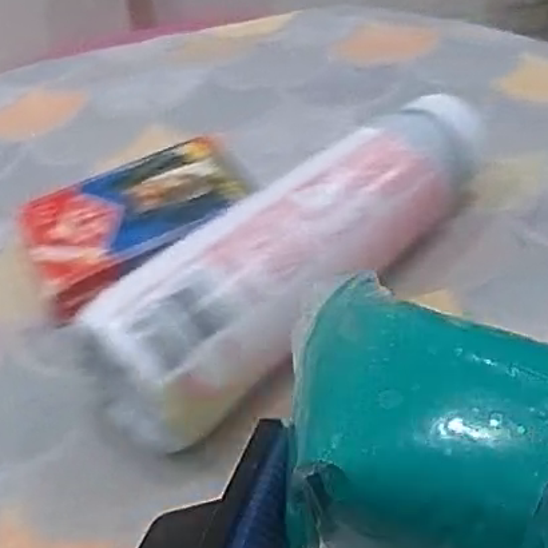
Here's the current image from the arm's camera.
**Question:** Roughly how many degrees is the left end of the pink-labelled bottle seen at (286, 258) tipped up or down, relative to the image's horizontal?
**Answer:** down by 38 deg

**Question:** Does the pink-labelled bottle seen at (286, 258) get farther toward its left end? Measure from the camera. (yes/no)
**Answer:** no

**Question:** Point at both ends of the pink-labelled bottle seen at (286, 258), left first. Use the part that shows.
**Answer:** (101, 409) and (476, 111)

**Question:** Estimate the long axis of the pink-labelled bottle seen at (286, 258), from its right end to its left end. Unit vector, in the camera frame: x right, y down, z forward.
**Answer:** [-0.67, 0.53, -0.52]

